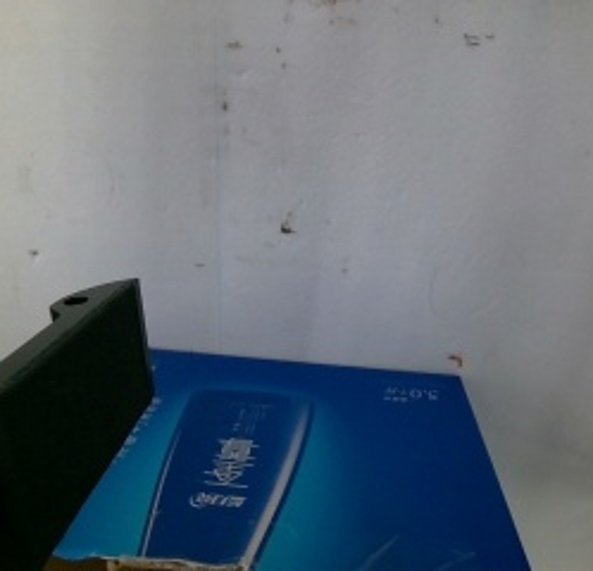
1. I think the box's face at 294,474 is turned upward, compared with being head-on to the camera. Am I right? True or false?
True.
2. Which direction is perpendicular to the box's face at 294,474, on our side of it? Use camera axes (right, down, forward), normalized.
(0.07, -0.94, -0.33)
